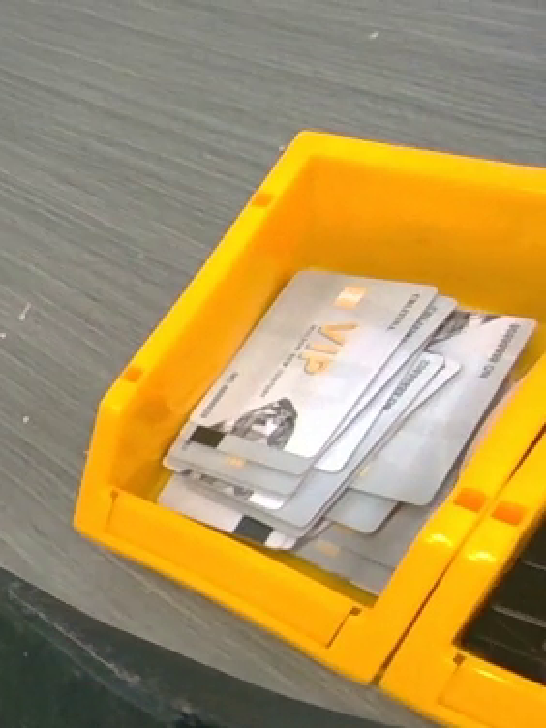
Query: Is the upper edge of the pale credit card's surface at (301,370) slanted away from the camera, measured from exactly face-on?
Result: Yes
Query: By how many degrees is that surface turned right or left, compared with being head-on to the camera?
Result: Left by 14 degrees
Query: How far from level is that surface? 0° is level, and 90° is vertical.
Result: 13 degrees
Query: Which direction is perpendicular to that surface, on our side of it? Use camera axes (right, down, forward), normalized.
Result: (-0.22, -0.58, -0.79)
